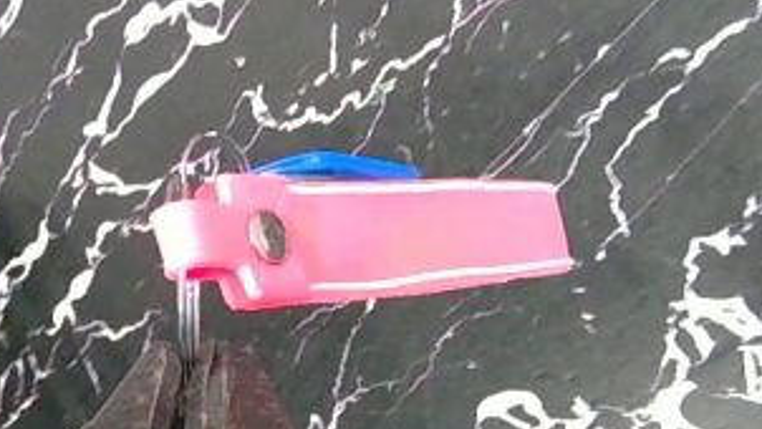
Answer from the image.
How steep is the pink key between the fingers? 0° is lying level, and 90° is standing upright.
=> 78 degrees
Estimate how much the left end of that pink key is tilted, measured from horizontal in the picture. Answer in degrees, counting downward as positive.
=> 2
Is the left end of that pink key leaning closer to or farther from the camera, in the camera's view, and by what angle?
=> 50 degrees closer
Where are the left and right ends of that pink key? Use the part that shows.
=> x=155, y=246 and x=570, y=230
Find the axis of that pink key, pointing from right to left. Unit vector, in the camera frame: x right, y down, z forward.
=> x=-0.66, y=0.01, z=-0.75
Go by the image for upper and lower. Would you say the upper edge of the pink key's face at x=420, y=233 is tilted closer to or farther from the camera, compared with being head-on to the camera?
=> farther
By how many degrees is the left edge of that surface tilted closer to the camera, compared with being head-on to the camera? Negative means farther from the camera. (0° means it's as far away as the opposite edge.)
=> 48
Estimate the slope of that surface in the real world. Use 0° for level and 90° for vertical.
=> 76 degrees
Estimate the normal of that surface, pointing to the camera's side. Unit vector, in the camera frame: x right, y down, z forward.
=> x=0.70, y=-0.23, z=-0.67
